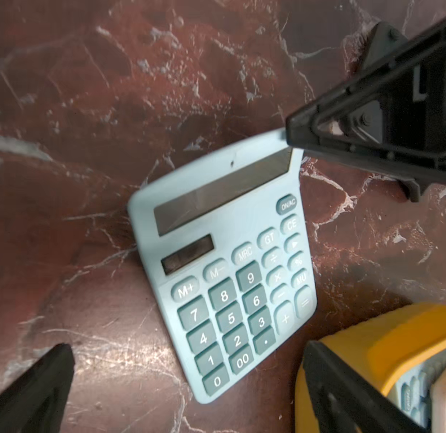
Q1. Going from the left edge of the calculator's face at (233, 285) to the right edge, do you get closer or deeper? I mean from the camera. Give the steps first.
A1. Normal (right, down, forward): (0.56, 0.14, -0.82)
Result: Deeper.

